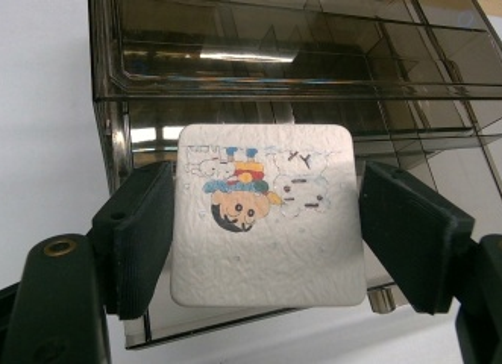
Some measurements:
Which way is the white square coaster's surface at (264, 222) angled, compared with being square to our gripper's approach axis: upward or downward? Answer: up
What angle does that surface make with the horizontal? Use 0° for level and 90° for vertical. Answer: 16°
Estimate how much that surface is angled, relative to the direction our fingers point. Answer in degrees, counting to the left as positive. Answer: -3
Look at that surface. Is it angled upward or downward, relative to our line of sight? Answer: up
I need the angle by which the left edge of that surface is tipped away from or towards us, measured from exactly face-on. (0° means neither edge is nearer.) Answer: 6° towards
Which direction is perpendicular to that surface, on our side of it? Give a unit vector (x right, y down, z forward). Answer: (0.06, -0.27, -0.96)
